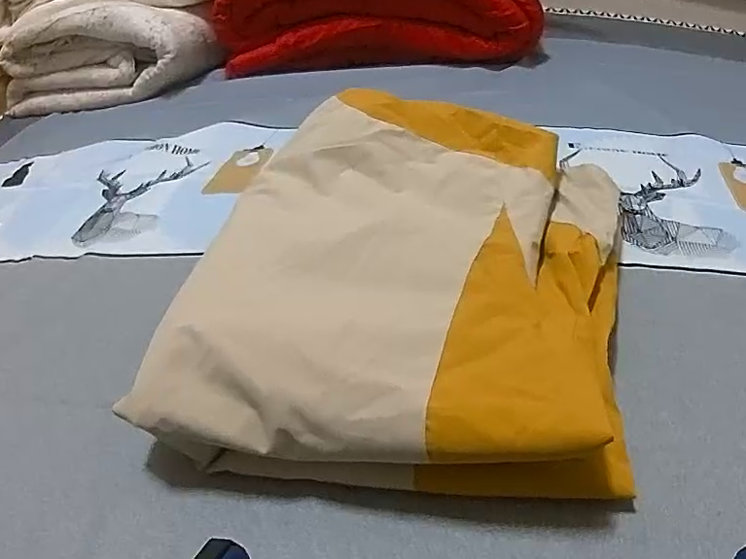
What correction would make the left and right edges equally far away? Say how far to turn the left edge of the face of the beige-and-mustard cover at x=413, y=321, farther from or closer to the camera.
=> turn it closer to the camera by 3 deg
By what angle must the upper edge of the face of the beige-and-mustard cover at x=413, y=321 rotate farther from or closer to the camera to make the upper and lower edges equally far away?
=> turn it closer to the camera by 47 deg
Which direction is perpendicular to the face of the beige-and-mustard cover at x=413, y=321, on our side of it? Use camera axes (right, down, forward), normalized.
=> x=-0.07, y=-0.78, z=-0.63
